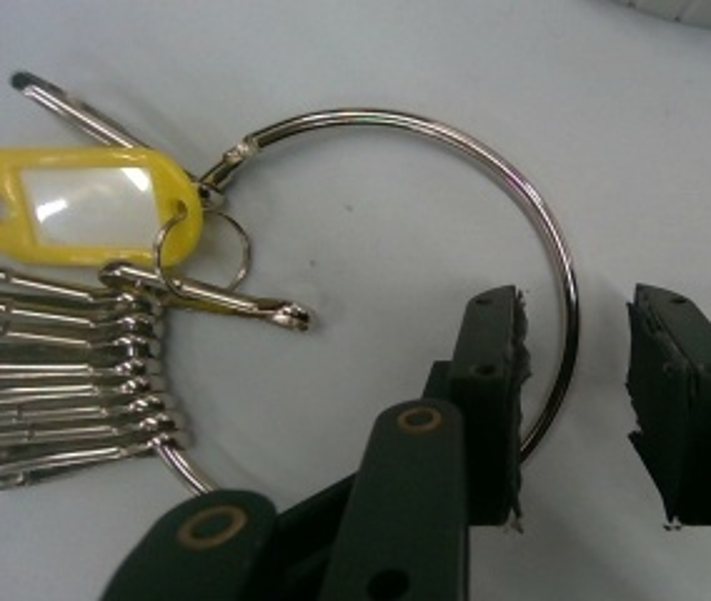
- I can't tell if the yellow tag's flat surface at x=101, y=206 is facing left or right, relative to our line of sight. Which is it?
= Left.
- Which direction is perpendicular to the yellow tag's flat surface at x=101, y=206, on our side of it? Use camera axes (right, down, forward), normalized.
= x=-0.40, y=0.20, z=-0.89
